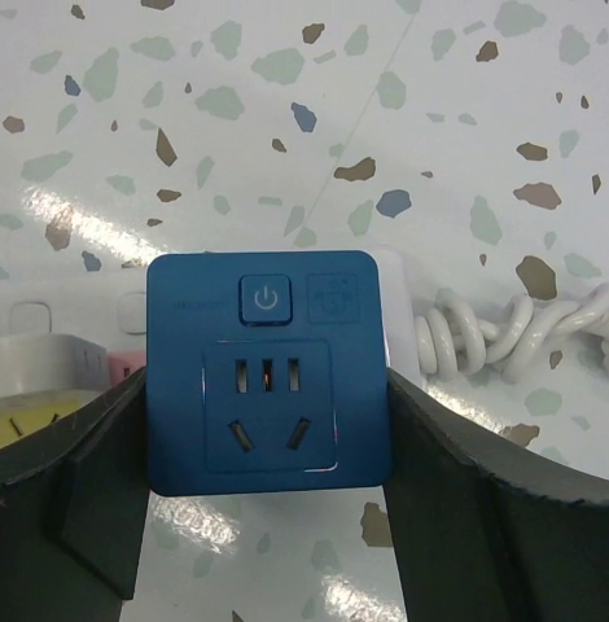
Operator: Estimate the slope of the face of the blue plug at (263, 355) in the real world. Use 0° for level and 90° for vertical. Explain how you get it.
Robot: Normal (right, down, forward): [0.12, -0.25, -0.96]
Up: [0.06, -0.14, -0.99]
Result: 7 degrees.
